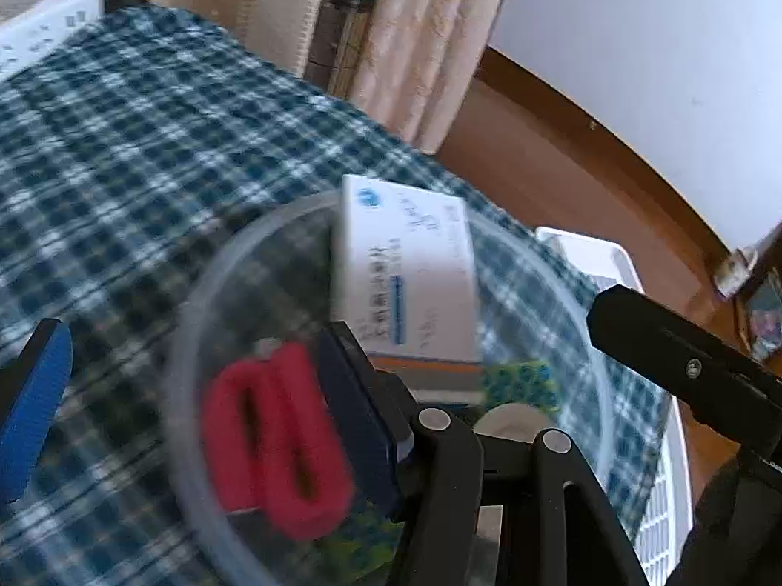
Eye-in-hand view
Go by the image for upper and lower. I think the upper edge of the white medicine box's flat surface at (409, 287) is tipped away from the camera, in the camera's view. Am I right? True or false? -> true
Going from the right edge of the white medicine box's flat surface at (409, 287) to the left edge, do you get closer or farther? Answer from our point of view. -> closer
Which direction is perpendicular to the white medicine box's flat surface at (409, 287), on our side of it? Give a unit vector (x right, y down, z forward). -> (0.41, -0.40, -0.82)
